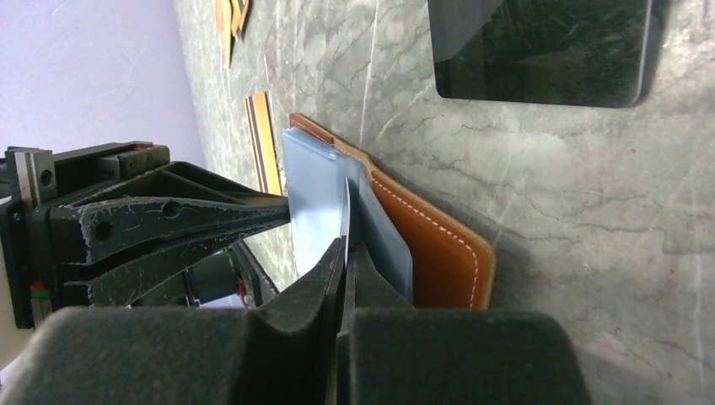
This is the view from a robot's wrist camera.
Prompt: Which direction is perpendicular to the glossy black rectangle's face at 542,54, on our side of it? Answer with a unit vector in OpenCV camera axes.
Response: (-0.86, 0.30, -0.41)

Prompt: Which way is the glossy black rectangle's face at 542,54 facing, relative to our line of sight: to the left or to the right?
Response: Left.

